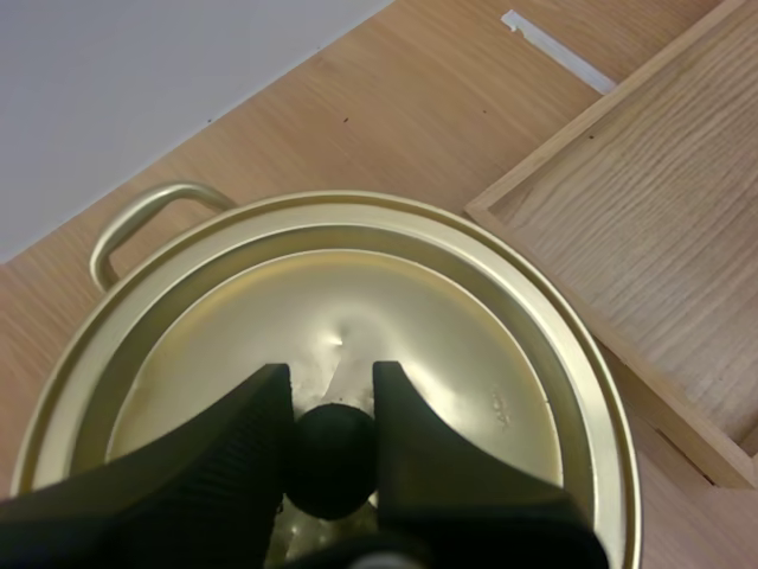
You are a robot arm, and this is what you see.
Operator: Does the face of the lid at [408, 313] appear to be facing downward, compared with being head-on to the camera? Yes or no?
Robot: no
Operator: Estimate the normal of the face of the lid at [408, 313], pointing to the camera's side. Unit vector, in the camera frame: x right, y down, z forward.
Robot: [-0.03, -0.30, -0.95]
